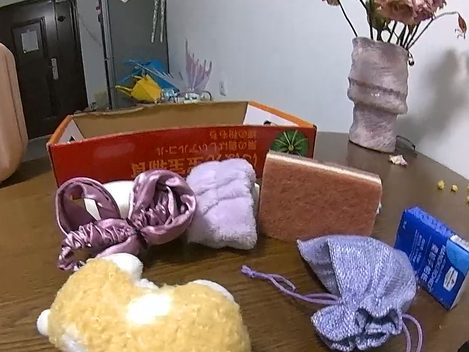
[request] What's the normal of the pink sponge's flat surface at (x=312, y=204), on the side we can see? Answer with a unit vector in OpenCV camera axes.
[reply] (-0.28, 0.29, -0.91)
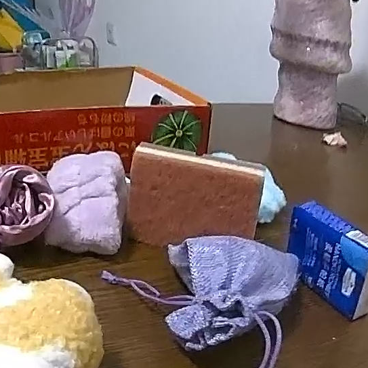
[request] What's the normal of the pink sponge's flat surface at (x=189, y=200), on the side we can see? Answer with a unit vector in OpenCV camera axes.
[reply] (-0.20, 0.33, -0.92)
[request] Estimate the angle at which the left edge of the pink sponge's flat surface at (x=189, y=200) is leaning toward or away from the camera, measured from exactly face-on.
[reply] away from the camera by 12°
